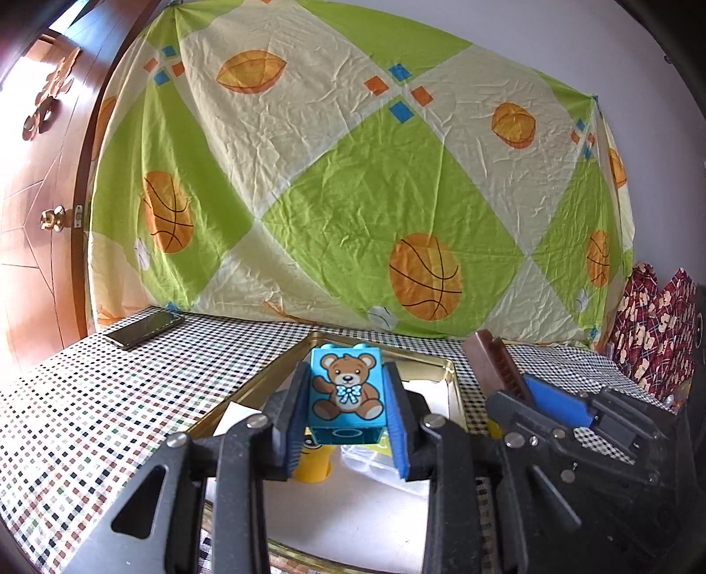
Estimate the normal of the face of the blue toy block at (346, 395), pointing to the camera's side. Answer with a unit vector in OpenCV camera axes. x=-0.02, y=-0.62, z=-0.78
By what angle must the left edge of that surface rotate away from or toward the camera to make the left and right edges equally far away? turn it 2° toward the camera
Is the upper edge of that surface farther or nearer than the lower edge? farther
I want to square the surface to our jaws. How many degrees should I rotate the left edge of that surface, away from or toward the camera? turn it 3° toward the camera
